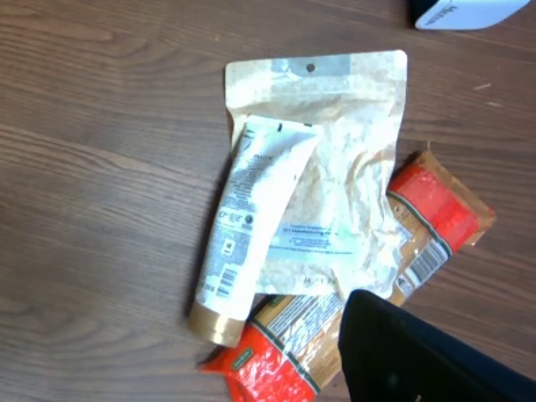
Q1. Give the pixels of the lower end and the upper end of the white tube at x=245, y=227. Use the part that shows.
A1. x=207, y=339 and x=283, y=118

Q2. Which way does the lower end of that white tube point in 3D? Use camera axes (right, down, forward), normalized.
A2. (-0.31, 0.93, -0.18)

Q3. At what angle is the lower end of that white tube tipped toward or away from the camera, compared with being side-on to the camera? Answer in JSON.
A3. {"direction": "toward", "degrees": 7}

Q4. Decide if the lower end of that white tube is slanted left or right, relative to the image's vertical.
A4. Left

